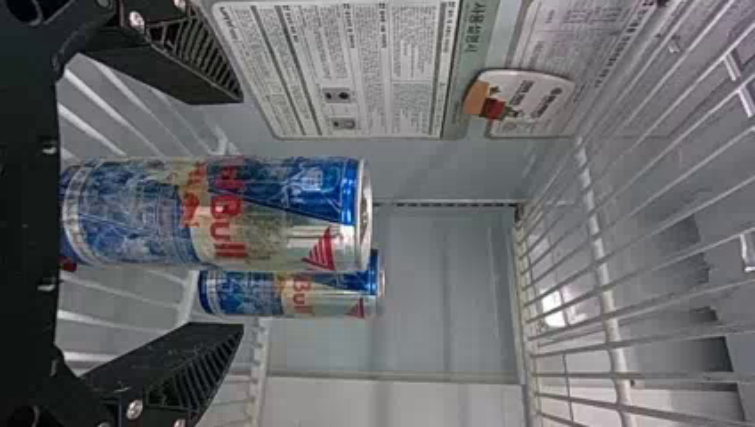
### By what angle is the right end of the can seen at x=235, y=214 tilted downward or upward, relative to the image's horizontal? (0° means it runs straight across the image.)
Down by 3 deg.

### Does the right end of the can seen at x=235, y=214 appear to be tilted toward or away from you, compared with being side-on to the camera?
Toward.

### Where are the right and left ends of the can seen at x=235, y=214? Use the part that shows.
x=371, y=222 and x=59, y=204

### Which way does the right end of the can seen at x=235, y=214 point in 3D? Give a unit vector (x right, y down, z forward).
[0.99, 0.05, -0.11]

